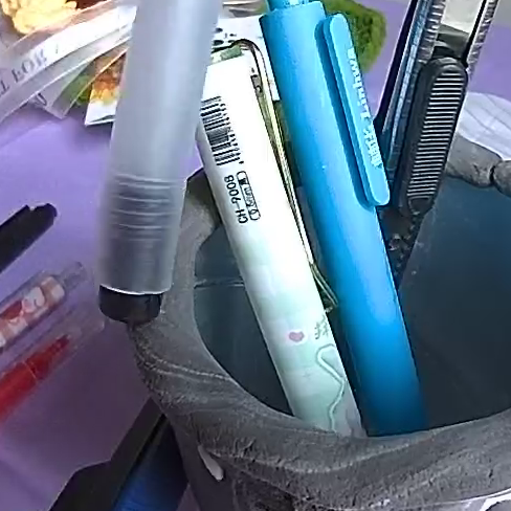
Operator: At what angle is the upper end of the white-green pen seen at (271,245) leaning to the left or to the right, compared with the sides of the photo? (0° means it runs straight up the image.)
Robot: 16 deg left
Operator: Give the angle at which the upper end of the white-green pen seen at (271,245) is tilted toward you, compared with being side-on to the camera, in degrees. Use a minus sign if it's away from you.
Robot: 17
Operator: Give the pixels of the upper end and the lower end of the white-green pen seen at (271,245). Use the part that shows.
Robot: (217,47) and (332,442)
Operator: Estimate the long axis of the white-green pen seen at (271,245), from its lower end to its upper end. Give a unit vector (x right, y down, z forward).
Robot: x=-0.28, y=-0.92, z=-0.27
